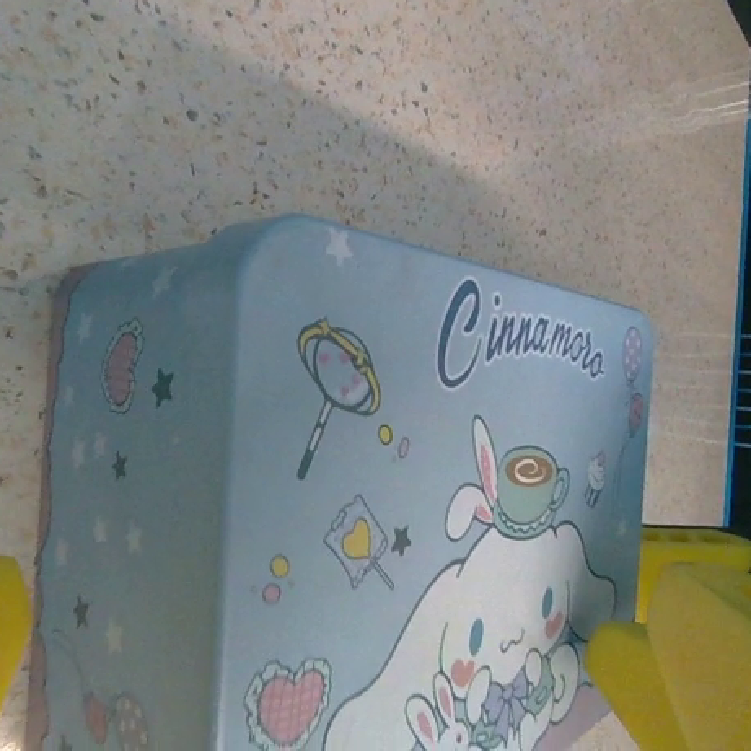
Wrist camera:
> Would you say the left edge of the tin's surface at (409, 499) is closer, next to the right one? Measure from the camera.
Yes.
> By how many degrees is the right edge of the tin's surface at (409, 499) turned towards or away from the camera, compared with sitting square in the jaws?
Away by 46°.
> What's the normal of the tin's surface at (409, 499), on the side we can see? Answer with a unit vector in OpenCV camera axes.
x=0.75, y=0.06, z=-0.66
